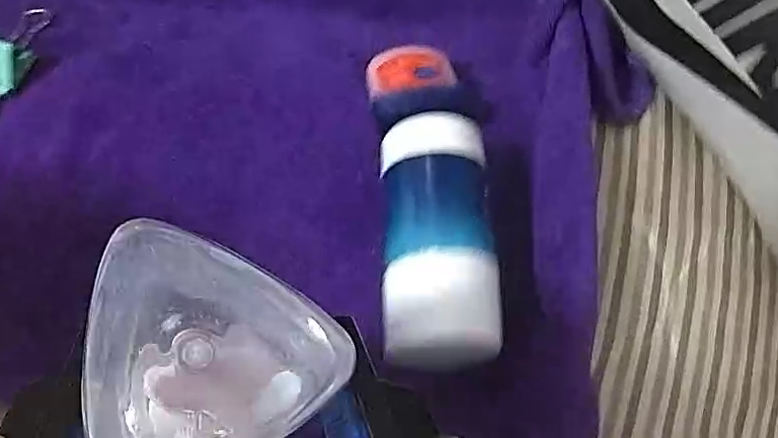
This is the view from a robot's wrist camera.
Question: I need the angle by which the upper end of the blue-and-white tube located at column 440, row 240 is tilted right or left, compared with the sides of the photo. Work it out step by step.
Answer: Ends: upper column 429, row 111; lower column 445, row 370
Result: left by 4°

